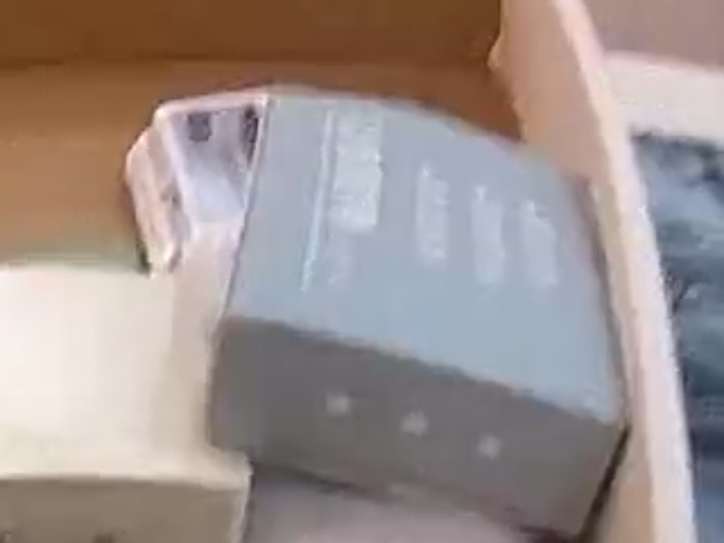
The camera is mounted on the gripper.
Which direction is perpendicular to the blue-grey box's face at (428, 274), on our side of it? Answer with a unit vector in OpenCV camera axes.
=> [0.22, -0.81, -0.54]
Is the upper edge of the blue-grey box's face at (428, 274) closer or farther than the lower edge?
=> Farther
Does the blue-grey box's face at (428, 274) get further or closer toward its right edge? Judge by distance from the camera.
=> Further
